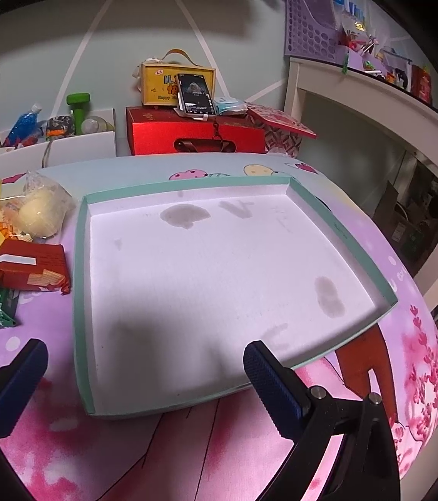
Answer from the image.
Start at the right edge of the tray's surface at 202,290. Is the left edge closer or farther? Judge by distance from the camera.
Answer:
Closer.
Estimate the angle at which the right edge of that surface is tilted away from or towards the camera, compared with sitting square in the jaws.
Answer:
Towards by 4 degrees.
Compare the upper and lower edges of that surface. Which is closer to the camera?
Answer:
Lower.
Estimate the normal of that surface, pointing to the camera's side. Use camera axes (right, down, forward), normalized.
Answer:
(0.16, -0.72, -0.68)
